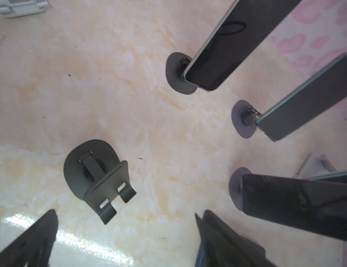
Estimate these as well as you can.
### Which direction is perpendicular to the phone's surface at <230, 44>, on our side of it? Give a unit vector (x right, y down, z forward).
[0.15, 0.76, -0.63]

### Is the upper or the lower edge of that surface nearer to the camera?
Upper.

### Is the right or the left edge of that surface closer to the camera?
Left.

